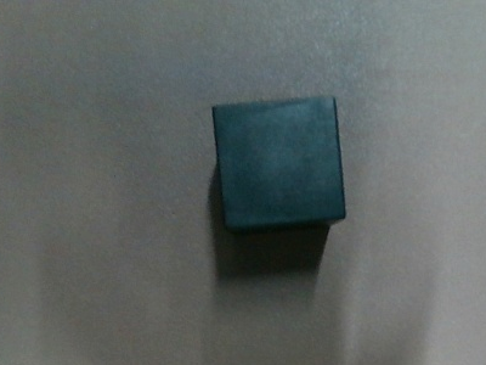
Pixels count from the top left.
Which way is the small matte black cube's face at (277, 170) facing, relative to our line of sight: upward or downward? Upward.
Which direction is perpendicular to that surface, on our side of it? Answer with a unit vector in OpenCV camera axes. [-0.06, -0.13, -0.99]
